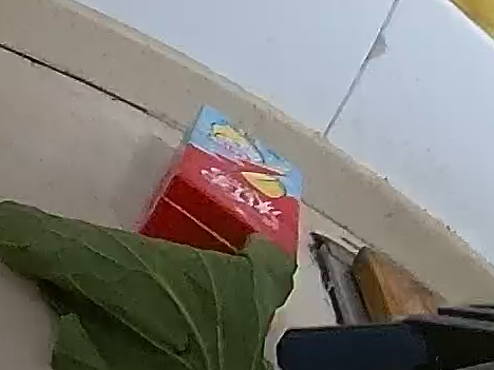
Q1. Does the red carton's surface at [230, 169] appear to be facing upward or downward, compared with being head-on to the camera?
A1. upward

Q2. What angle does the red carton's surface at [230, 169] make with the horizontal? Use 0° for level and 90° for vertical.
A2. 1°

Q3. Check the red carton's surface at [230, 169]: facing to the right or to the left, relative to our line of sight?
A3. to the right

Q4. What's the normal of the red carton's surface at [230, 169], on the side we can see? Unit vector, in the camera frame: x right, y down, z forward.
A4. [0.56, -0.76, -0.34]

